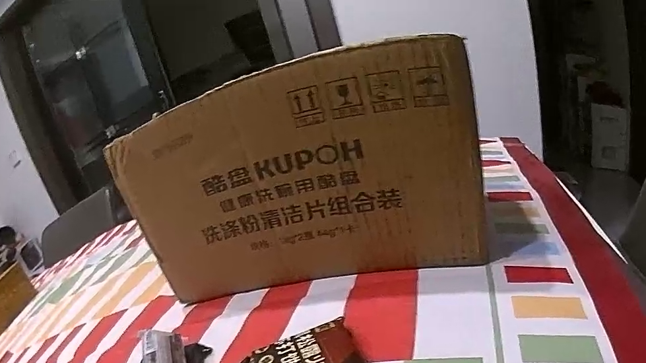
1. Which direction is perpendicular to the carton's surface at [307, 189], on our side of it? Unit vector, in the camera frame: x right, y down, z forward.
[-0.22, 0.34, -0.91]
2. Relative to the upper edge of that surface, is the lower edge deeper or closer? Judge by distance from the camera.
deeper
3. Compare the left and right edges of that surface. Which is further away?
the left edge
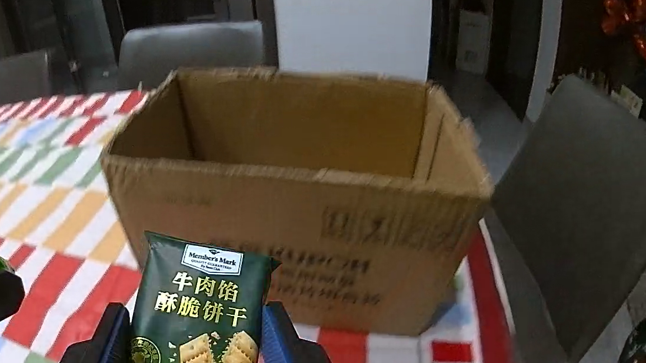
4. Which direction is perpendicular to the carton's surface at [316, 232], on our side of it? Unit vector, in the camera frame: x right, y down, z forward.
[-0.06, 0.61, -0.79]
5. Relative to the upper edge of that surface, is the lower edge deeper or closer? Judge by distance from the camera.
deeper
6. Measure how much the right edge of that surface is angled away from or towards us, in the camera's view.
towards us by 8 degrees
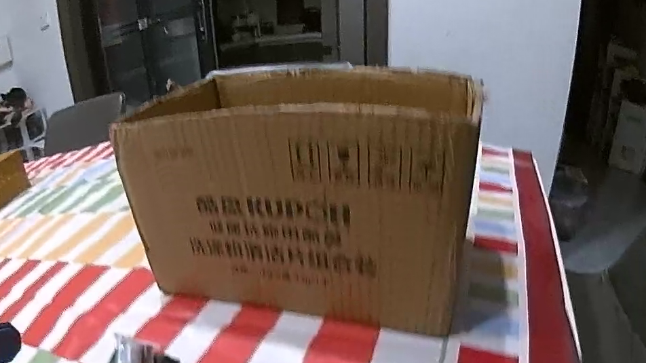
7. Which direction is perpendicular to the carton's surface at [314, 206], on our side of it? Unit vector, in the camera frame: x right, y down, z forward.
[-0.33, 0.42, -0.84]
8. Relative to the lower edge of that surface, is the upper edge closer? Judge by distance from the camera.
yes
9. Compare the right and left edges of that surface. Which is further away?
the left edge
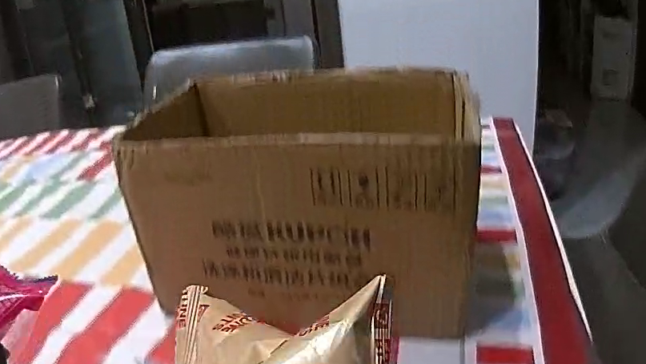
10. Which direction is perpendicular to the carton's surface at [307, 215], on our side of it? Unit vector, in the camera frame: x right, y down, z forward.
[-0.21, 0.48, -0.85]
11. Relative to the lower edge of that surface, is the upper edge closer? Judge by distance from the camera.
yes
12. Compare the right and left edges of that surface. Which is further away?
the left edge
